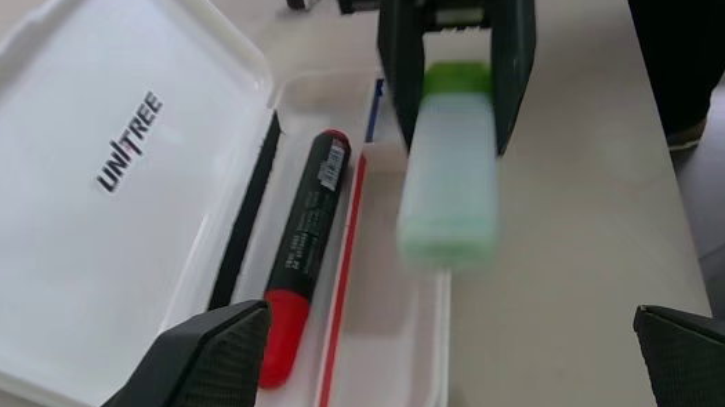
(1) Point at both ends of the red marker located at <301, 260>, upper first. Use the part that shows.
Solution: <331, 129> and <272, 391>
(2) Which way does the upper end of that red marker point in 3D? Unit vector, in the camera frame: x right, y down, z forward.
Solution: [0.12, -0.74, 0.66]
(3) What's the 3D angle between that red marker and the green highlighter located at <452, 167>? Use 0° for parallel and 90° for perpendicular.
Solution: 2°.
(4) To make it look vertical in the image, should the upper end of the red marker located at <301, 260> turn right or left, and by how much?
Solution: Turn it left by 13°.
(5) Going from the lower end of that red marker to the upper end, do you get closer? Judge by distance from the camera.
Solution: No.
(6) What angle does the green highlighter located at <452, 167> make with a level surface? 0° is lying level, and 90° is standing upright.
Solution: 2°.
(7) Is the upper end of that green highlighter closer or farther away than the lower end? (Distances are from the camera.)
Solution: Farther away.
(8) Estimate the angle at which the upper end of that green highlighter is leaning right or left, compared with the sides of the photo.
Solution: Right by 4°.
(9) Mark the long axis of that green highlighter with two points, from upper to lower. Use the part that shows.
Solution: <459, 59> and <445, 267>
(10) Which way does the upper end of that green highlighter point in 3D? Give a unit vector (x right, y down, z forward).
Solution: [0.15, -0.73, 0.67]
